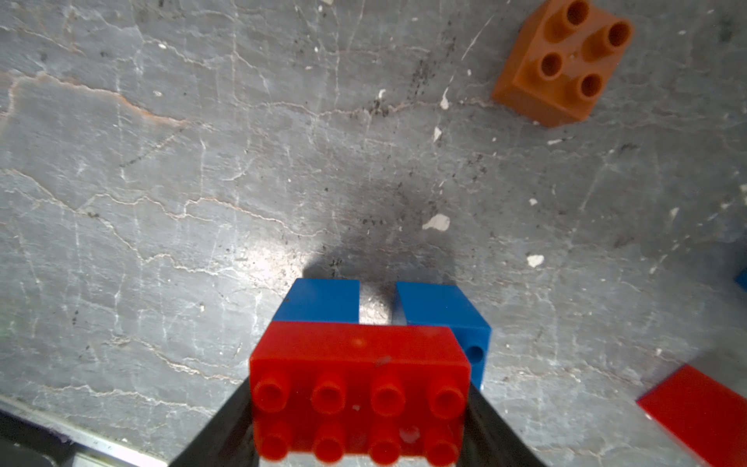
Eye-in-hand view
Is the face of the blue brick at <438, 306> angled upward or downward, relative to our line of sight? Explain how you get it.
Normal (right, down, forward): x=0.06, y=-0.96, z=-0.27
Result: up

